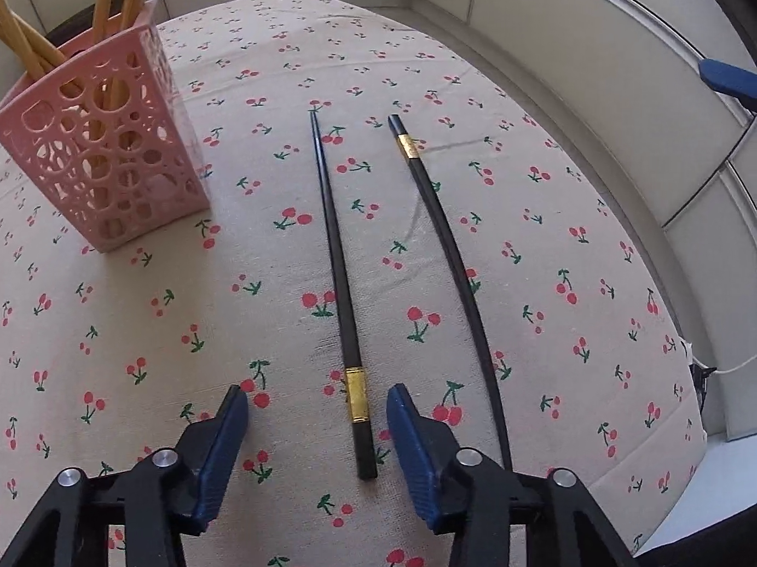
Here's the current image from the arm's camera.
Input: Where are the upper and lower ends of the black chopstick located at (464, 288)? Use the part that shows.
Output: (390, 115) and (508, 470)
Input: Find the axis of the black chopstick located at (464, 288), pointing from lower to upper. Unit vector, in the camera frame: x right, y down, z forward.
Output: [-0.23, -0.90, 0.38]
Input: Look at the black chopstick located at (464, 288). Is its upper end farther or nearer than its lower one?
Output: farther
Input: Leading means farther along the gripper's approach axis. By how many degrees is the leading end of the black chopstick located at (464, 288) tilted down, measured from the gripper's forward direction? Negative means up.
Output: -54
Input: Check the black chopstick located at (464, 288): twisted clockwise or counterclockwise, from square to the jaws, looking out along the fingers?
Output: counterclockwise
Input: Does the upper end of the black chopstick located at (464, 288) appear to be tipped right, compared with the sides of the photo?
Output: no
